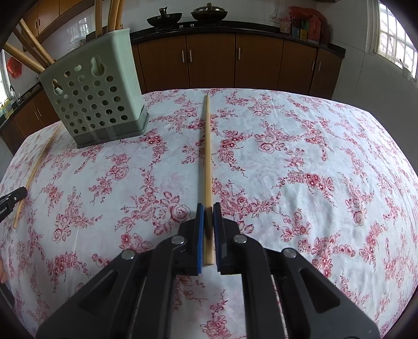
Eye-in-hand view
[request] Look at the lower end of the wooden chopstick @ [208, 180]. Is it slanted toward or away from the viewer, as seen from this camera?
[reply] Toward
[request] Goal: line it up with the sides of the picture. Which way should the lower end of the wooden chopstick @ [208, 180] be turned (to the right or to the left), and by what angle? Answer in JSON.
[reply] {"turn": "left", "degrees": 1}
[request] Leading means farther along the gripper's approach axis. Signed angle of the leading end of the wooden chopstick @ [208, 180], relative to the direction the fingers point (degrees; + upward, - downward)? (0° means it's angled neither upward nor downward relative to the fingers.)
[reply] 36
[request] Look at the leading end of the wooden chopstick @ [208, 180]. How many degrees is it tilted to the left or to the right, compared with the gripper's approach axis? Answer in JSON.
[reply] {"direction": "left", "degrees": 1}
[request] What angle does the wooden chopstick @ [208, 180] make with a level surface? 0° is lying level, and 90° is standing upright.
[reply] 0 deg
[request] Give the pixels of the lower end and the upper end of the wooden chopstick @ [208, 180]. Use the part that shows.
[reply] [209, 265] and [207, 94]
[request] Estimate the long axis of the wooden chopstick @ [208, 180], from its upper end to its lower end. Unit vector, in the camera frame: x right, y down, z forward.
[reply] x=0.01, y=0.77, z=-0.64
